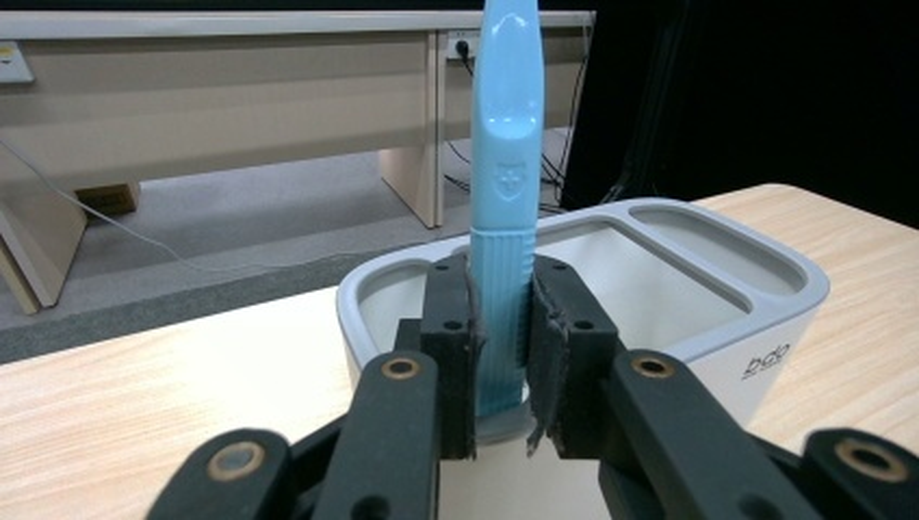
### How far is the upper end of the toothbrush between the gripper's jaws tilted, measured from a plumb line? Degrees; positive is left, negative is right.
3

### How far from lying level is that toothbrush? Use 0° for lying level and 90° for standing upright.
75°

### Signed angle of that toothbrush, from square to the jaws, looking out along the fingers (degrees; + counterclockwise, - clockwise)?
0

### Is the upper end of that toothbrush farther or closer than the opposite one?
Closer

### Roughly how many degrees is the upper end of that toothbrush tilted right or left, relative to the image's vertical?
Right by 2°

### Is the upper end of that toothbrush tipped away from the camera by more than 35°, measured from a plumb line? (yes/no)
No

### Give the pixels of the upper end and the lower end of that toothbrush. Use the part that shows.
(513,0) and (500,416)

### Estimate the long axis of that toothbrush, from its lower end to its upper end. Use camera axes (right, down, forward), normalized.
[0.00, -0.96, -0.28]

